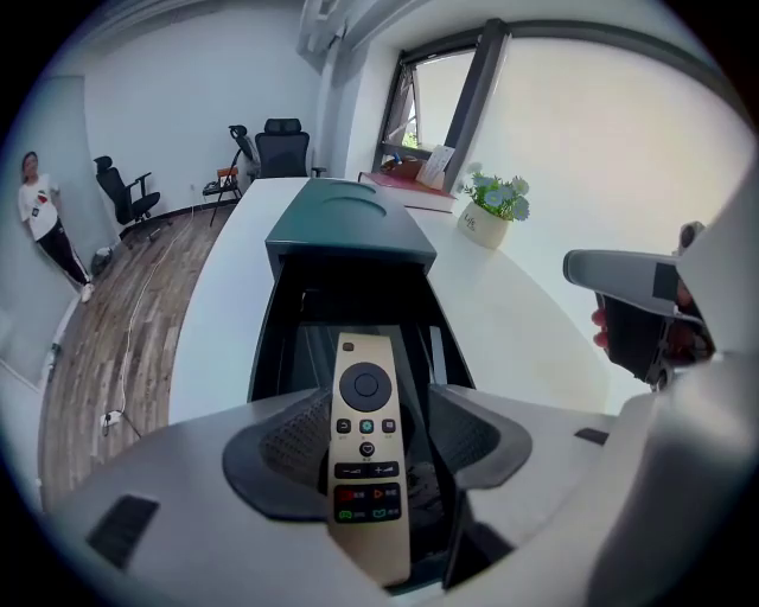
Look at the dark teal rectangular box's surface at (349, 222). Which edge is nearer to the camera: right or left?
left

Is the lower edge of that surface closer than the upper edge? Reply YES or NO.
YES

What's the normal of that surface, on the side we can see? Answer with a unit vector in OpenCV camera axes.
x=0.19, y=-0.66, z=-0.73

